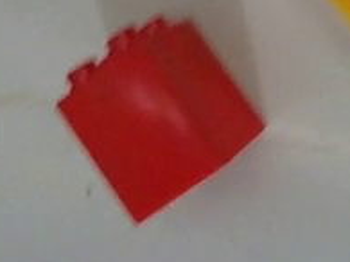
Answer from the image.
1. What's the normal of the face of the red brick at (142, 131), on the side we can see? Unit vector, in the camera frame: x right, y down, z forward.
(-0.38, 0.26, -0.89)
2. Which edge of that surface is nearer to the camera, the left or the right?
Right.
